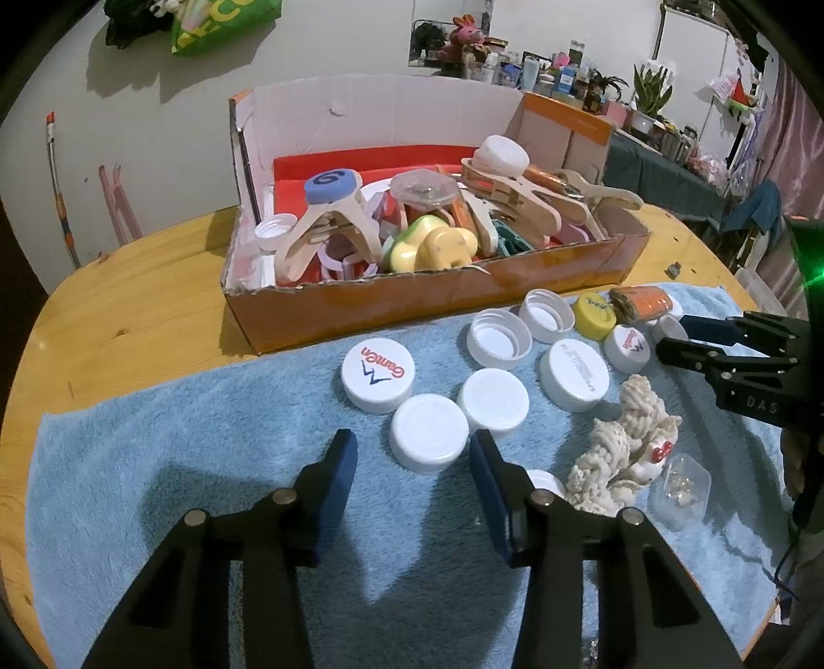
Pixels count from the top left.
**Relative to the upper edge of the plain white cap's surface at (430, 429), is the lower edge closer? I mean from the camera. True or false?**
true

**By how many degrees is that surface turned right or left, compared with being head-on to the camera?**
9 deg right

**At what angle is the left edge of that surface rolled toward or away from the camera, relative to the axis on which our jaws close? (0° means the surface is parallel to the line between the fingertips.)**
5 deg toward the camera

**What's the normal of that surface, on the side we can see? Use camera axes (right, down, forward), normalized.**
[0.09, -0.62, -0.78]

